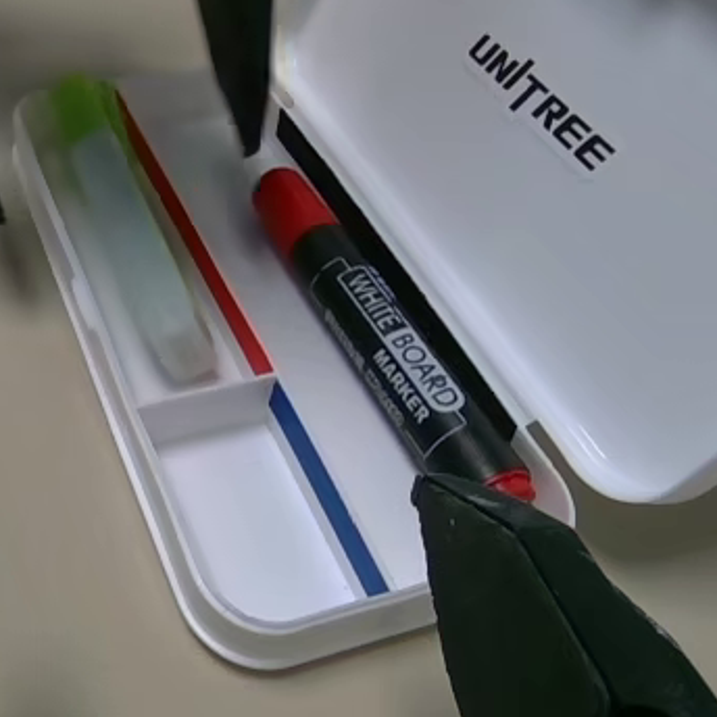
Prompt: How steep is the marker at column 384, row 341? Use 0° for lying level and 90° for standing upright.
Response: 0 degrees.

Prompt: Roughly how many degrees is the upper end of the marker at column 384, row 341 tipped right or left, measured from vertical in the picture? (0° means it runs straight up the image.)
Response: 34 degrees left.

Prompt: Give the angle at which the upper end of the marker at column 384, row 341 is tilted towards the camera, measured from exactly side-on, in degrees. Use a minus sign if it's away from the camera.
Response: -34

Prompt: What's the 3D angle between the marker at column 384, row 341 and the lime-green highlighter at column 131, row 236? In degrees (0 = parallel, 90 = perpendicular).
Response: 6 degrees.

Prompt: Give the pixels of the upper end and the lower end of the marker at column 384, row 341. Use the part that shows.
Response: column 268, row 171 and column 503, row 516

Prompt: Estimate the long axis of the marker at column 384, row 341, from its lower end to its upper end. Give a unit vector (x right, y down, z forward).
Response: [-0.46, -0.72, 0.53]

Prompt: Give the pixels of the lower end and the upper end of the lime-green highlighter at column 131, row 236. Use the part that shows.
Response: column 192, row 382 and column 65, row 78

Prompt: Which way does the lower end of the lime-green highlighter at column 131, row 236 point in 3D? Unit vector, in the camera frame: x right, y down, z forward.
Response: [0.42, 0.78, -0.46]

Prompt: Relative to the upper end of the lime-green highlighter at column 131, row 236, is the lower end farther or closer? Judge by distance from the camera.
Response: Closer.

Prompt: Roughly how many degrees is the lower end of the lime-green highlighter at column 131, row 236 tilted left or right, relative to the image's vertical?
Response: 23 degrees right.

